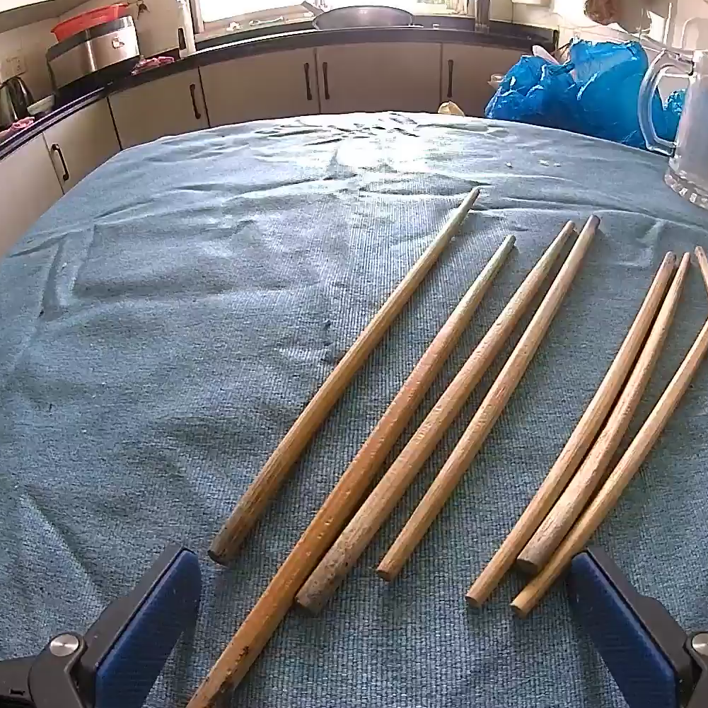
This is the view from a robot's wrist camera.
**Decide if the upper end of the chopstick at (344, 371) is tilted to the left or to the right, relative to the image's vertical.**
to the right

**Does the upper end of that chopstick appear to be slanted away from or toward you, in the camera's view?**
away from me

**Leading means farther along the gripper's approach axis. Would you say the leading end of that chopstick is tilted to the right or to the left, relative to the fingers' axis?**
to the right

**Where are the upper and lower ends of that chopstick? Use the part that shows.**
(482, 190) and (216, 561)

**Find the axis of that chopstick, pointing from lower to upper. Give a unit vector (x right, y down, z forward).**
(0.47, -0.65, 0.60)

